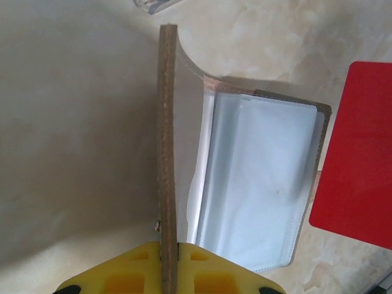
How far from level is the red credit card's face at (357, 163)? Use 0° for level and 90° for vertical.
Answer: 69°
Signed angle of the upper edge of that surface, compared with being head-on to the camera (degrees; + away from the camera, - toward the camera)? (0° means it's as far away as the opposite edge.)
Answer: -3
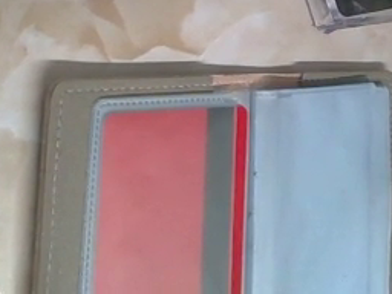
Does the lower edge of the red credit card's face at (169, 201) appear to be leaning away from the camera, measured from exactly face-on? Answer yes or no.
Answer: Yes
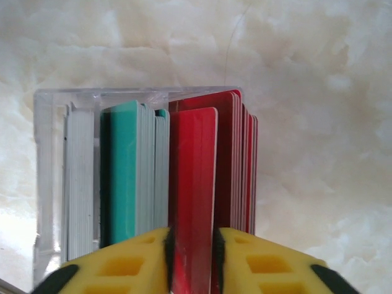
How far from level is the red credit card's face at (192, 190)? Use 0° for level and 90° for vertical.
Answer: 43°
